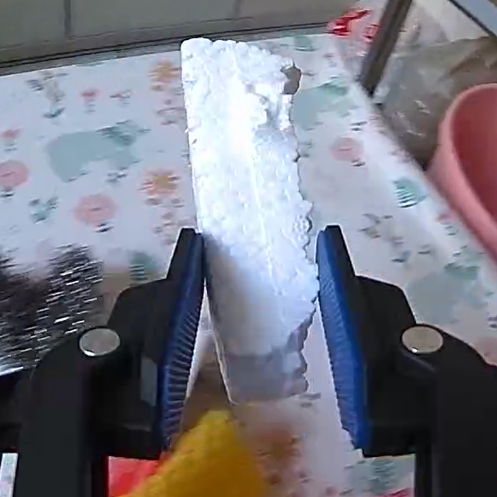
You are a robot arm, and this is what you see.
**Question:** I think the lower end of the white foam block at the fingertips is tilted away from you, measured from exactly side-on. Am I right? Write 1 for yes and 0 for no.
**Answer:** 0

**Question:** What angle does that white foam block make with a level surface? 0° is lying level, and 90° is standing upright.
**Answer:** 20°

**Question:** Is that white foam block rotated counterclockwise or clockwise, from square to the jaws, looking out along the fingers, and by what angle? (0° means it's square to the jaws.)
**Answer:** CCW by 9°

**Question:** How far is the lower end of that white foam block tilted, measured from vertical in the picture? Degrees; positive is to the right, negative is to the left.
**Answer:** 7

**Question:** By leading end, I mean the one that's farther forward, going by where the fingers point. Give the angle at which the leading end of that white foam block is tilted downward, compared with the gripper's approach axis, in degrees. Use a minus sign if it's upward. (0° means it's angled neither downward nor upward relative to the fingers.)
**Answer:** -50

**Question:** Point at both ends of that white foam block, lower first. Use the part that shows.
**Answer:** <275, 400> and <233, 36>

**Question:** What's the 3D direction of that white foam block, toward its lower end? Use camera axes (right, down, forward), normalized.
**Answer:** (0.11, 0.98, -0.17)

